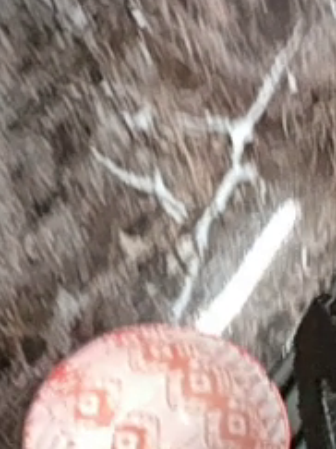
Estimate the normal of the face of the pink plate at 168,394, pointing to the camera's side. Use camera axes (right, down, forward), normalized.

x=0.06, y=-0.18, z=-0.98

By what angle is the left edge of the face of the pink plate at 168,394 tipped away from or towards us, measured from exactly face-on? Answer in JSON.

{"direction": "towards", "degrees": 4}

